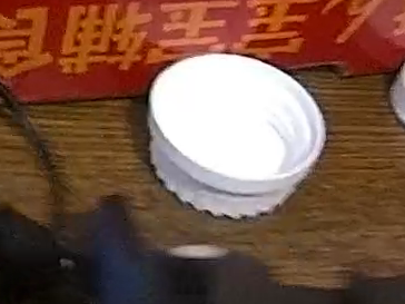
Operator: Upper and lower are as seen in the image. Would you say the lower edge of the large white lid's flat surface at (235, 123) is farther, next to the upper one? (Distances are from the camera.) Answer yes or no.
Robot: No.
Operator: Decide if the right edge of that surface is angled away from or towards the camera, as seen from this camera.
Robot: Away from the camera.
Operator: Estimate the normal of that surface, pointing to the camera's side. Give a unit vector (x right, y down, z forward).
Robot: [0.25, -0.60, -0.76]
